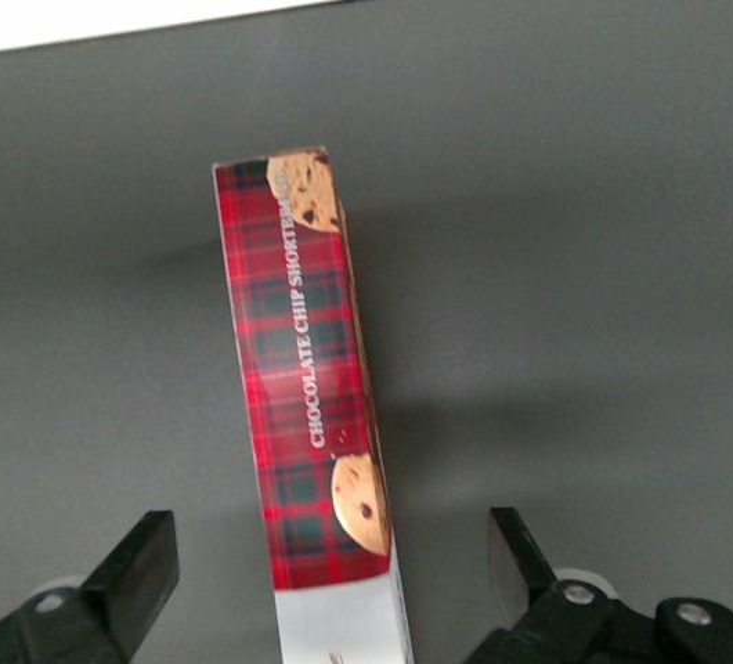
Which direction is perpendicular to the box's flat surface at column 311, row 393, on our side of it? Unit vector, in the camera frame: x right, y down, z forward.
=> [0.00, 0.00, -1.00]
